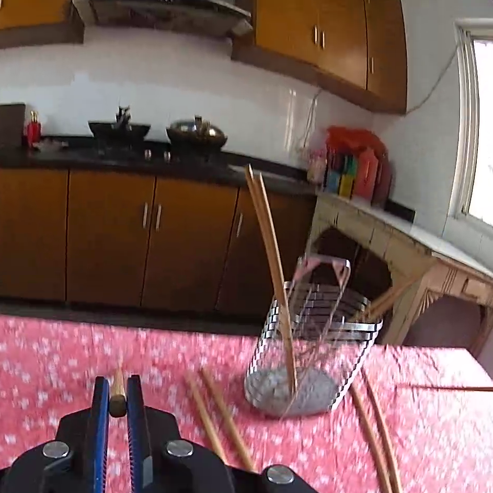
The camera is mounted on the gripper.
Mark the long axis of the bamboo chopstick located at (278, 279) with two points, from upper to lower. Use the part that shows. (249, 164) and (293, 397)
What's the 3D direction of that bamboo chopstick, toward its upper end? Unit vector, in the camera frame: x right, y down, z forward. (-0.23, -0.89, -0.38)
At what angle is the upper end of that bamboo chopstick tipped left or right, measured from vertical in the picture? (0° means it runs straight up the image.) 11° left
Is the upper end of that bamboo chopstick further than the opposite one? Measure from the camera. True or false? false
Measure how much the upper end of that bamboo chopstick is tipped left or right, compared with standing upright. 26° left
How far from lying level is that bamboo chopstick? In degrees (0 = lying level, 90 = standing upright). 61°
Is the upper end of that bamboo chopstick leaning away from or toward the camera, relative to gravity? toward the camera
